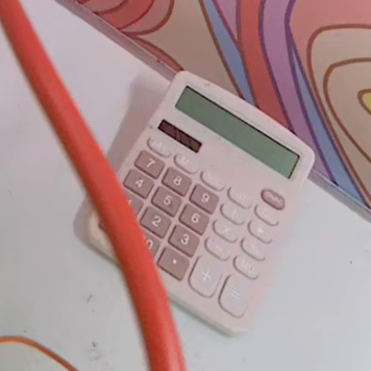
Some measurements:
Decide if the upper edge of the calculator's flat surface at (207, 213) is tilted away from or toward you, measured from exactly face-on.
Away.

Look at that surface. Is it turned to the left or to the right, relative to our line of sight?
Right.

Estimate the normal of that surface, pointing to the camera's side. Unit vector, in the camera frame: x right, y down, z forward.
(0.30, -0.47, -0.83)

